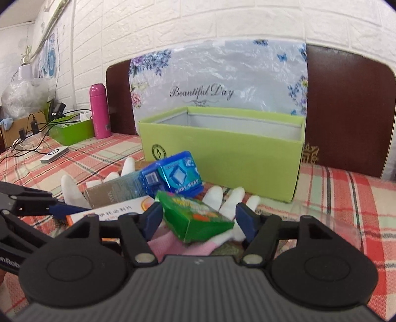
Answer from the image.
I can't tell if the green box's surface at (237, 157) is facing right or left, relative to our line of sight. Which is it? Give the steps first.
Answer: Normal (right, down, forward): x=-0.53, y=0.43, z=-0.73
Result: left
